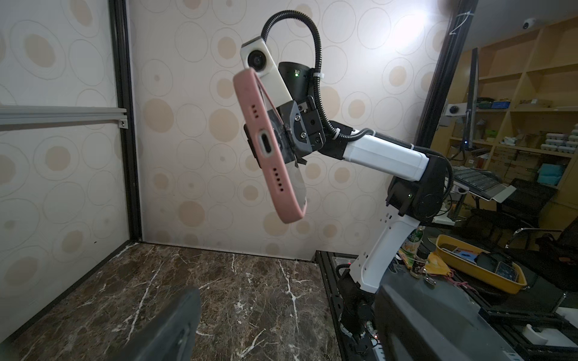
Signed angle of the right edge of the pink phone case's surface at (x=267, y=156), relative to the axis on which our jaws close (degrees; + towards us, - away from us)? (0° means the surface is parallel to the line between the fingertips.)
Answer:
9
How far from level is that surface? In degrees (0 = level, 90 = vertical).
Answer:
77 deg
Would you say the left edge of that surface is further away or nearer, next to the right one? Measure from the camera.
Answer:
further away
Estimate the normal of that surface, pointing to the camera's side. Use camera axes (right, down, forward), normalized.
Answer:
[-0.15, 0.05, -0.99]
